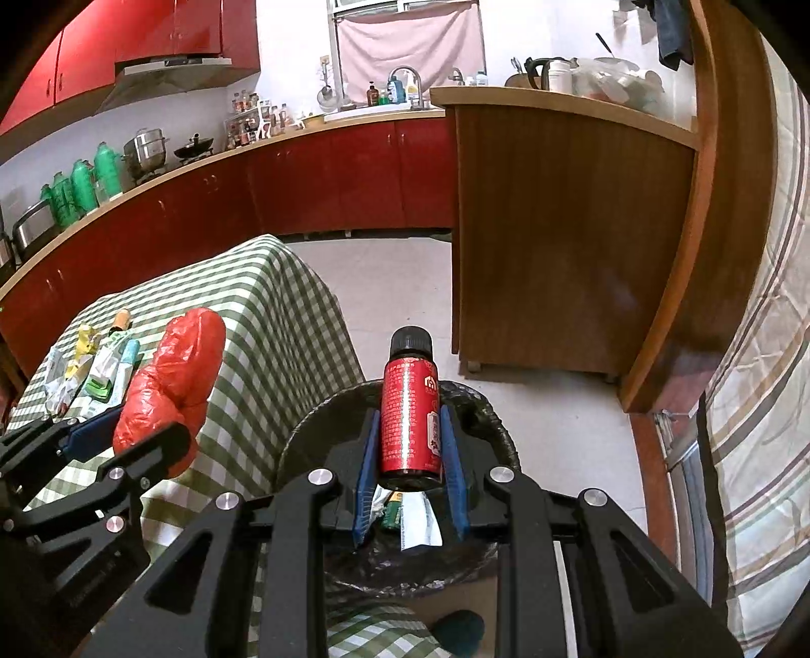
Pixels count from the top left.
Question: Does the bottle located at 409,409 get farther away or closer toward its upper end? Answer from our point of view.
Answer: farther away

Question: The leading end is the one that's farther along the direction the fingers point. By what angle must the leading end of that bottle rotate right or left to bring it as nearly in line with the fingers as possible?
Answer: turn it left by 1 degree

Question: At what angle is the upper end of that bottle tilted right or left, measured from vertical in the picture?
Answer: right by 1 degree

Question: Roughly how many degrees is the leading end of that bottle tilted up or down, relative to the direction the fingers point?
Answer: up by 31 degrees

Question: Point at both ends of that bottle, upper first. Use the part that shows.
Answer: 411,326 and 408,491

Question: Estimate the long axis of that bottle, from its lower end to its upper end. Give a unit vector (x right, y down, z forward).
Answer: x=0.03, y=-0.69, z=0.73

